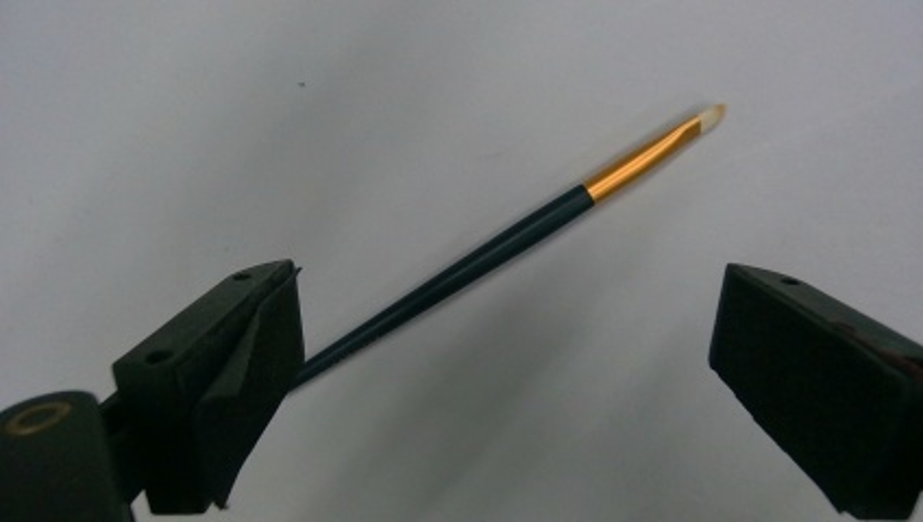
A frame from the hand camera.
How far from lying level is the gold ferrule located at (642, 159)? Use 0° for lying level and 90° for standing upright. 1 degree.
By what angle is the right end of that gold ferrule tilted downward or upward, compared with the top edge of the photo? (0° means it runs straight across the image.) Up by 32 degrees.
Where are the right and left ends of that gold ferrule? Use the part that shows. (702, 122) and (588, 193)
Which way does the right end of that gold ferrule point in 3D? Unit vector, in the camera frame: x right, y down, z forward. x=0.84, y=-0.53, z=-0.09
